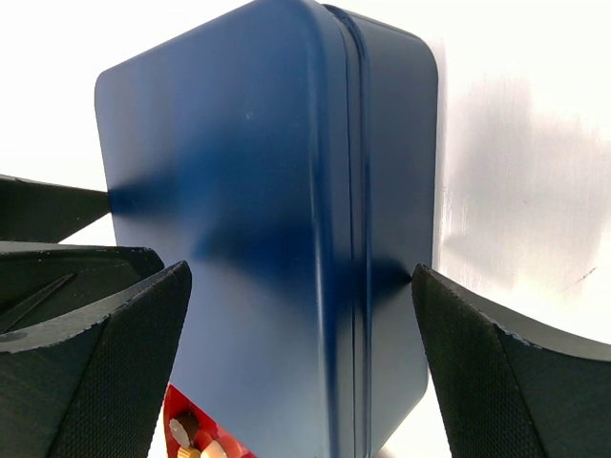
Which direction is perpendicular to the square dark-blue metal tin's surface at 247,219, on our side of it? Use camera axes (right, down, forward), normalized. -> x=-0.68, y=0.19, z=-0.71
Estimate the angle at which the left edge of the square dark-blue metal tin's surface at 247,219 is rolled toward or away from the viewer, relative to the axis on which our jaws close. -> away by 42°
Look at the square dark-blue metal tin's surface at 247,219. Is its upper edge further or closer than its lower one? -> closer
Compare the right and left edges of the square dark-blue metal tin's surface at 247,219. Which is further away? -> left
